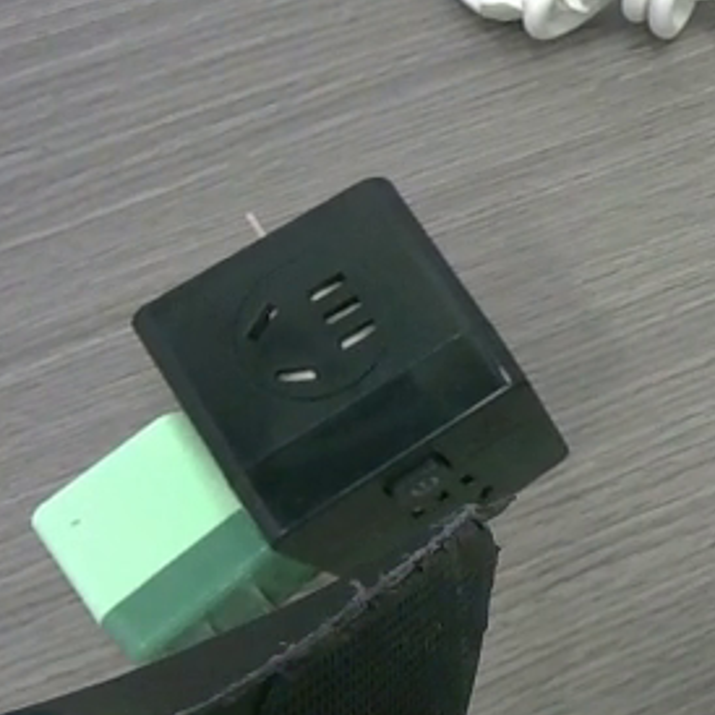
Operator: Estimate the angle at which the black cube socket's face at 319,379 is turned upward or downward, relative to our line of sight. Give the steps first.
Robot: Normal (right, down, forward): x=-0.34, y=-0.34, z=-0.88
Result: 20 degrees upward
